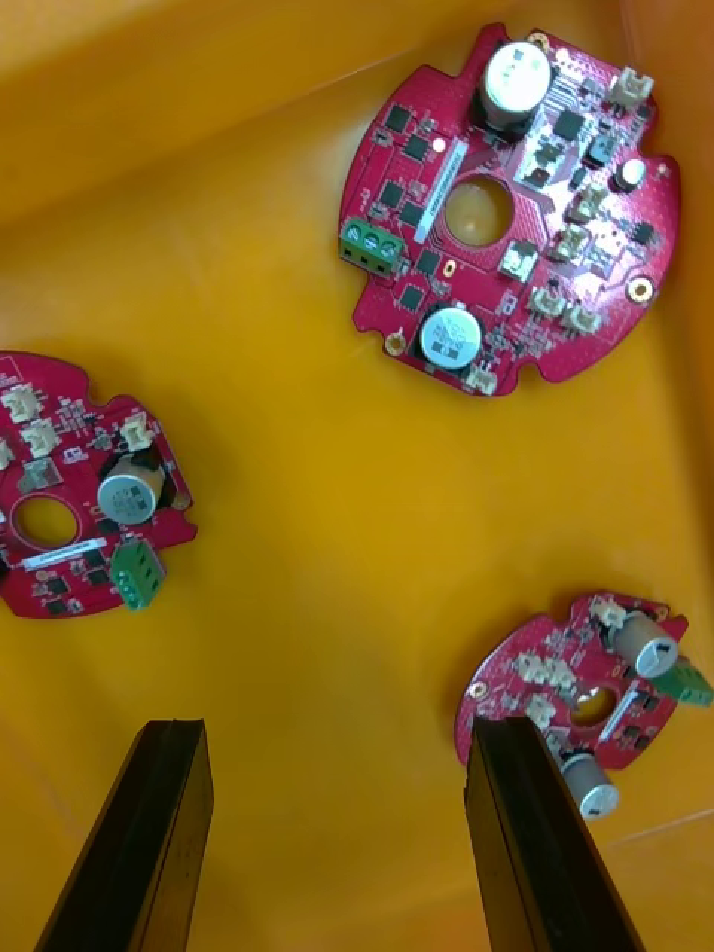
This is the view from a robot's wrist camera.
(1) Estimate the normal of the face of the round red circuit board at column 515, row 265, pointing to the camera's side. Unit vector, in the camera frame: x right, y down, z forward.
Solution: [-0.07, 0.24, -0.97]
